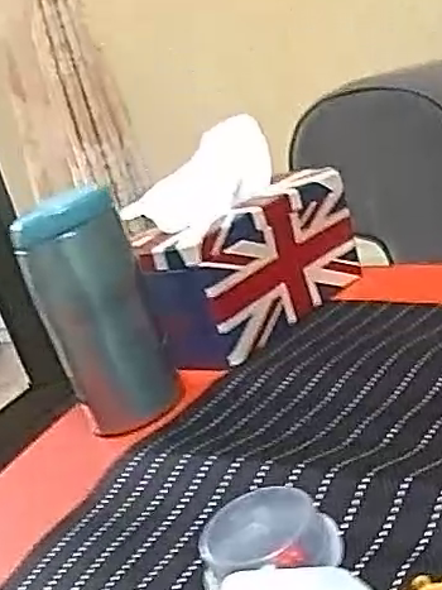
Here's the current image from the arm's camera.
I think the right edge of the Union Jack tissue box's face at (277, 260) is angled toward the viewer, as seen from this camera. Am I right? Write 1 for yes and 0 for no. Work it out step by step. Normal (right, down, forward): (0.70, -0.01, -0.71)
Result: 0
